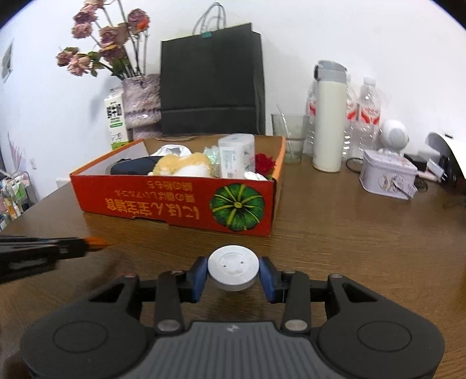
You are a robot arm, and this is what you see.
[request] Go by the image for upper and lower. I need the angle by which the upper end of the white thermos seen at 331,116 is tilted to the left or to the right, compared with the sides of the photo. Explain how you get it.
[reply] Ends: upper 332,61; lower 325,172
Result: Right by 4 deg
